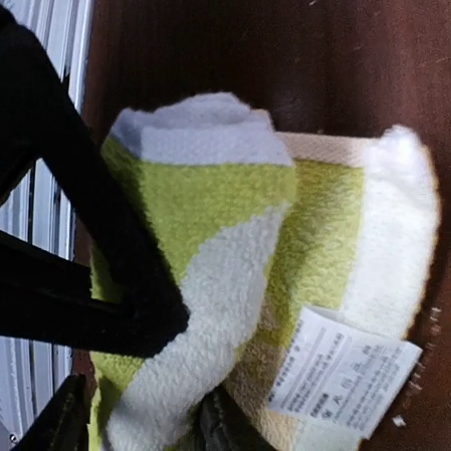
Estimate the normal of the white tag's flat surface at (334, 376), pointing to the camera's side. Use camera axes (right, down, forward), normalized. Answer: (-0.46, 0.06, -0.88)
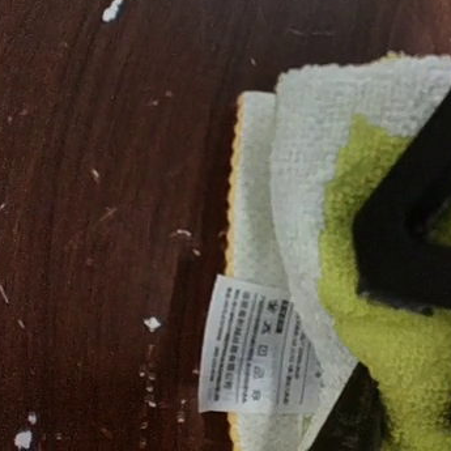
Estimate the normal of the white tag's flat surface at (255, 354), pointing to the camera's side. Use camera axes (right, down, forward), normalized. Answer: (0.25, -0.04, -0.97)
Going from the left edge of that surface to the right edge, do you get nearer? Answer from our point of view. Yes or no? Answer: no
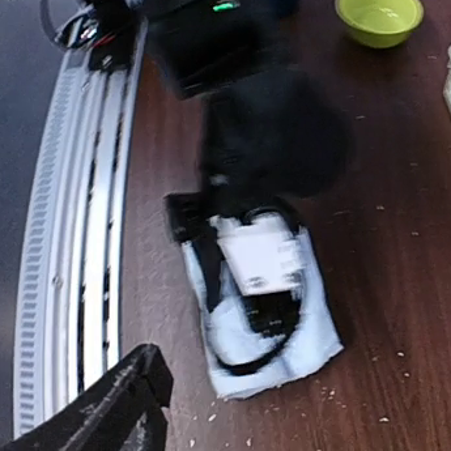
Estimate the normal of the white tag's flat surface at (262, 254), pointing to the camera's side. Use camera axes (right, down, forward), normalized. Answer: (-0.02, -0.73, -0.68)
